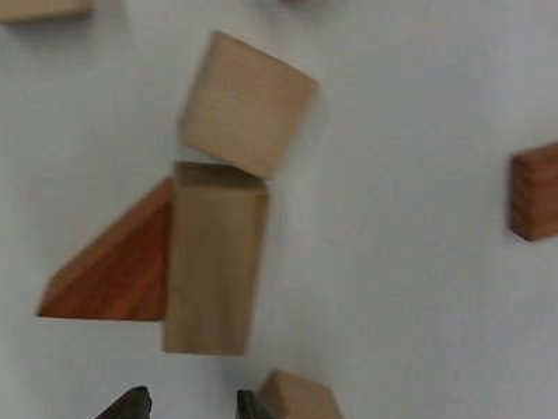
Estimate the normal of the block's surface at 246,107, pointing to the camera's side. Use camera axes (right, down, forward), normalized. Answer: [0.19, 0.33, -0.92]
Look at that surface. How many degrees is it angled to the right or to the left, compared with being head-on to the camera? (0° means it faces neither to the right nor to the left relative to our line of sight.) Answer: 8° to the right
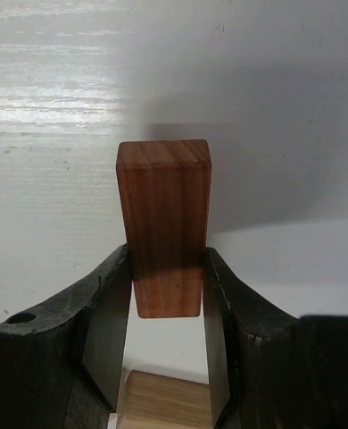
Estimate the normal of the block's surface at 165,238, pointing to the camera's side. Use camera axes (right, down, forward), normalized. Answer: [0.02, 0.69, -0.72]
